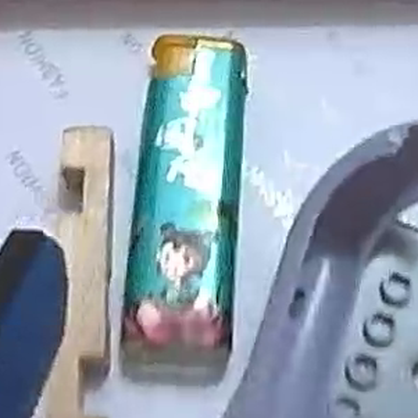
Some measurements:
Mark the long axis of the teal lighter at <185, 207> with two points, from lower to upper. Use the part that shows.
<171, 379> and <202, 35>
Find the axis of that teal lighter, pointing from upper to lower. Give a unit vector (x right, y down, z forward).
[-0.07, 0.90, -0.43]
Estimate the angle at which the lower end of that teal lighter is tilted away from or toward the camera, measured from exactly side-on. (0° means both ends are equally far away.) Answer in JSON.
{"direction": "toward", "degrees": 26}
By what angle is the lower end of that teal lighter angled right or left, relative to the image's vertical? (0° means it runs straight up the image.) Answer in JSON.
{"direction": "left", "degrees": 5}
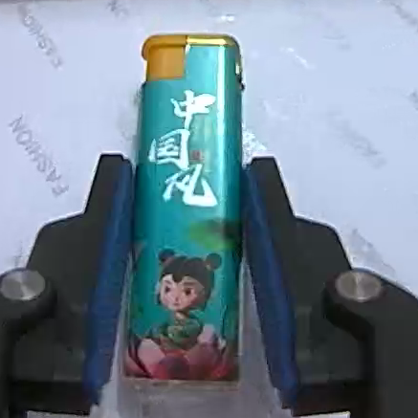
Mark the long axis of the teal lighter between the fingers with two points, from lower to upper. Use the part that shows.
<180, 381> and <192, 34>
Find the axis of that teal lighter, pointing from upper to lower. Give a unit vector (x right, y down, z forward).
[-0.02, 0.98, -0.22]
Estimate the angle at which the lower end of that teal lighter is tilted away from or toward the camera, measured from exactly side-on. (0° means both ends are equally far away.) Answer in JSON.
{"direction": "toward", "degrees": 14}
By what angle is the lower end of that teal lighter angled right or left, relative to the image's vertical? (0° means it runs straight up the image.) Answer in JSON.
{"direction": "left", "degrees": 2}
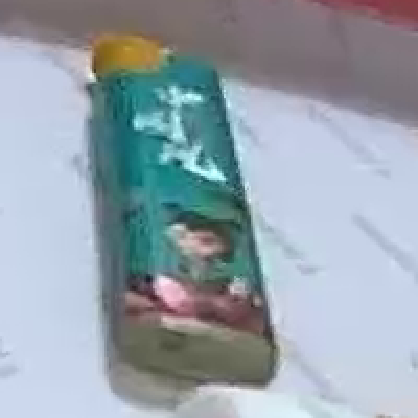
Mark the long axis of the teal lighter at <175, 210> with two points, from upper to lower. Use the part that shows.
<145, 32> and <198, 391>
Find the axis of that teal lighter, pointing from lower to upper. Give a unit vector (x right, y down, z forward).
[-0.09, -0.61, 0.78]
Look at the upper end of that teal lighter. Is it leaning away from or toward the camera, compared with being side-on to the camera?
away
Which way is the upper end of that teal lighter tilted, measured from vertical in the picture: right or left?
left
